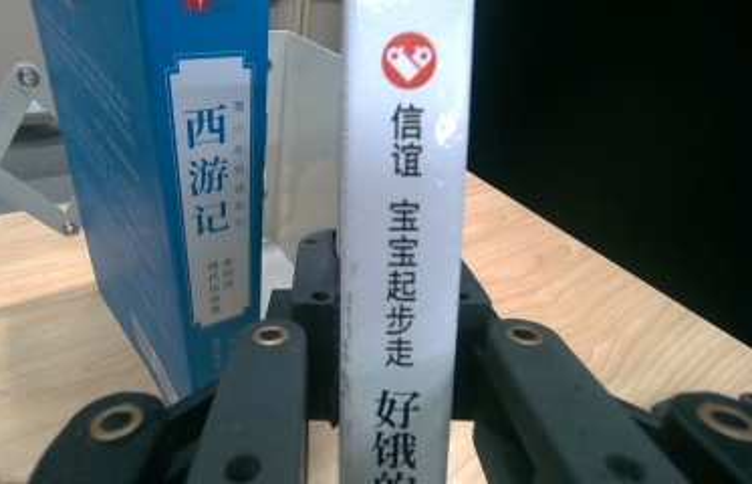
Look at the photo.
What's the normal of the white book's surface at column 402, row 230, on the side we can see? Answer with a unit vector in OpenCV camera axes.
x=0.09, y=0.21, z=-0.97
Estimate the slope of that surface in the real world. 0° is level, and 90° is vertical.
66 degrees
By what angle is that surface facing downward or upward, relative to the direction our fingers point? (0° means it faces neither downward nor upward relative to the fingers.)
upward by 5 degrees
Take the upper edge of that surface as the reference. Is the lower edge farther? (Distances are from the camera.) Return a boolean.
true
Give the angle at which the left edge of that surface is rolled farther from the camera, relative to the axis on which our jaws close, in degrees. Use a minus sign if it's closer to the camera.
1
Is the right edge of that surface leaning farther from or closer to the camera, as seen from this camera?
farther from the camera
